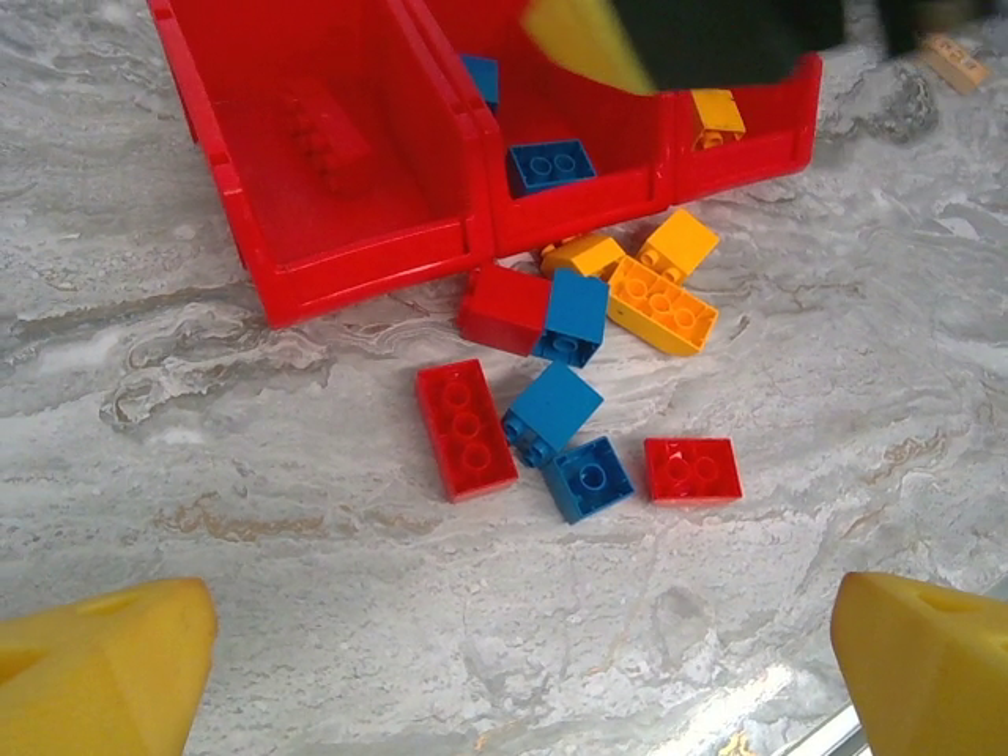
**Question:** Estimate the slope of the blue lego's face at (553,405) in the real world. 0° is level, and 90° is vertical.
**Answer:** 1 degree.

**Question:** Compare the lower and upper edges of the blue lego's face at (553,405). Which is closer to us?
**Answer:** Lower.

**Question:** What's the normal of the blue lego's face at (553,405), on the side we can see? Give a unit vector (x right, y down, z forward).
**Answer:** x=0.20, y=-0.40, z=-0.90

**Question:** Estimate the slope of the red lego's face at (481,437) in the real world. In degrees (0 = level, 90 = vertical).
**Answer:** 4 degrees.

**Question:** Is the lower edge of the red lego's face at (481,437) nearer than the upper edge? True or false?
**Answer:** True.

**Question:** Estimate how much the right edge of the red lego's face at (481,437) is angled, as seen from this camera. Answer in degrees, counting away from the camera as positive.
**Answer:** 6

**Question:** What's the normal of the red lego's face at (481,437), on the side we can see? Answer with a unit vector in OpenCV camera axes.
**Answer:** x=0.13, y=-0.39, z=-0.91

